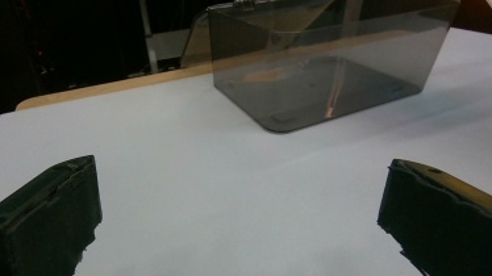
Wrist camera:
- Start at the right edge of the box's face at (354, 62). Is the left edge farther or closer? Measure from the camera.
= Closer
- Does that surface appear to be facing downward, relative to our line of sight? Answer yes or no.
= Yes
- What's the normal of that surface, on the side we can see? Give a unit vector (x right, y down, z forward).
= [0.46, 0.48, -0.75]
